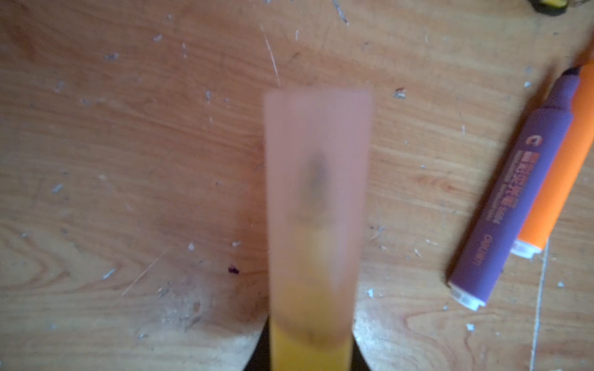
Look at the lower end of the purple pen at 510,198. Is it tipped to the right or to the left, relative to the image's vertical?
Left.
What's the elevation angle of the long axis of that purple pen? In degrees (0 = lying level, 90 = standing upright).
2 deg.
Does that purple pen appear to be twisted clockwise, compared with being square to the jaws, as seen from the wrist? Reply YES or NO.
YES
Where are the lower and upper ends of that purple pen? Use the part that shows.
465,306 and 563,69
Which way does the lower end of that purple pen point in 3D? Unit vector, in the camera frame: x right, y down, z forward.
[-0.43, 0.90, 0.00]
